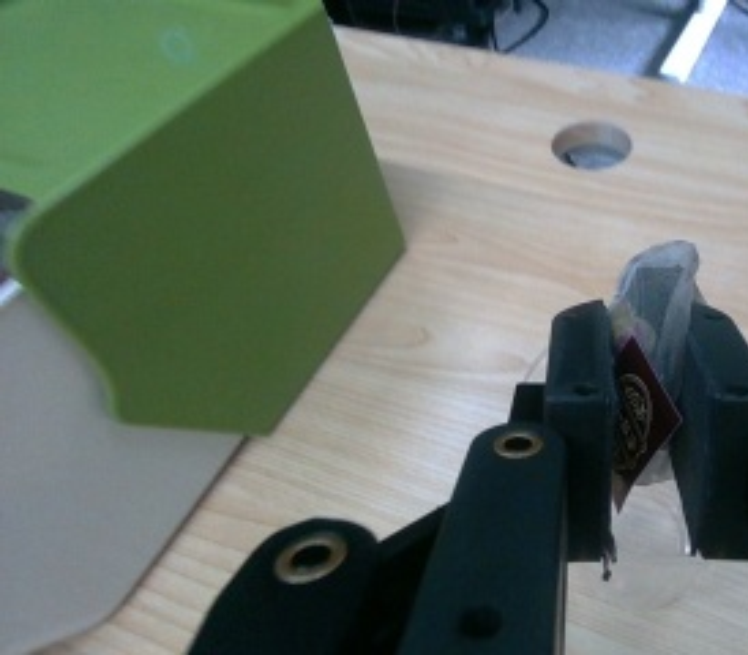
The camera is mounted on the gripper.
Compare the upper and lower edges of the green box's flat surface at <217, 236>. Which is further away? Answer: the lower edge
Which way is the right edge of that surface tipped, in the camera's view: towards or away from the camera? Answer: away from the camera
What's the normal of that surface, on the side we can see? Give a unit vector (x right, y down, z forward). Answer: (0.82, 0.26, -0.51)
